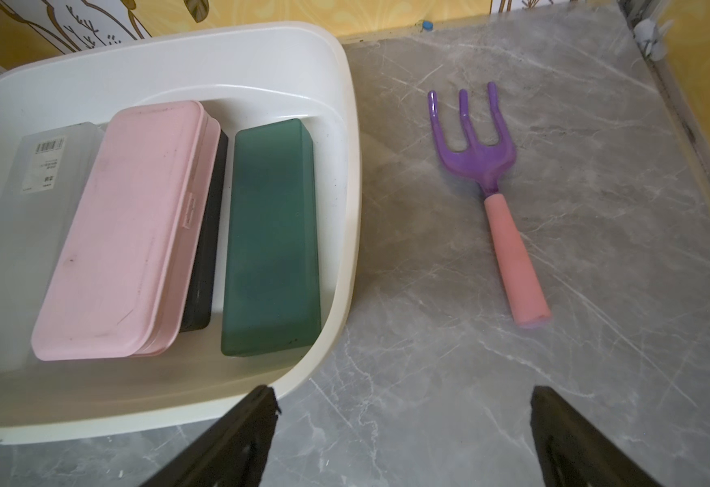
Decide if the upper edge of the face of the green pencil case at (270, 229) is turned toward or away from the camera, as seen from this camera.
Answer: away
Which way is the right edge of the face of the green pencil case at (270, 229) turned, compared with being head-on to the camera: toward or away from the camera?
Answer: toward
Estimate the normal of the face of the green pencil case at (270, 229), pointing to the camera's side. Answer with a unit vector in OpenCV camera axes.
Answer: x=-0.18, y=-0.34, z=-0.92
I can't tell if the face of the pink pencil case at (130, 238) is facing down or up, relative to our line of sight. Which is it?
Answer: up
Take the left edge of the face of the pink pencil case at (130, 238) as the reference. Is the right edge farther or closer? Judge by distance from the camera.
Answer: closer
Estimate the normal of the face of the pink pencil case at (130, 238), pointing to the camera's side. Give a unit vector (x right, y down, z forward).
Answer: x=-0.23, y=-0.35, z=-0.91
